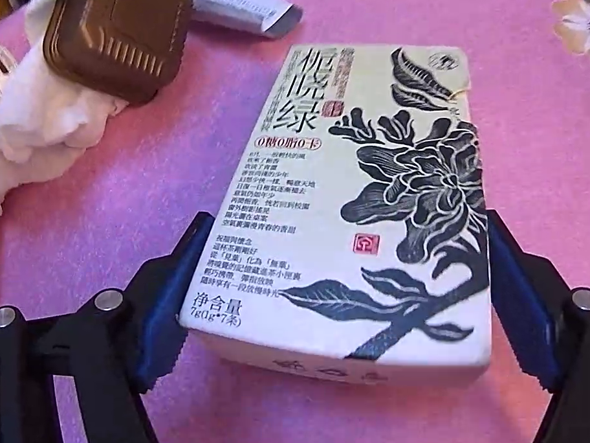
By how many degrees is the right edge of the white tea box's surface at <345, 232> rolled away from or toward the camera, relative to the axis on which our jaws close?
5 degrees toward

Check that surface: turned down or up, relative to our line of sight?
Up

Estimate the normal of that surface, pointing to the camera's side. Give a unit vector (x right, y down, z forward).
[-0.16, -0.53, -0.83]

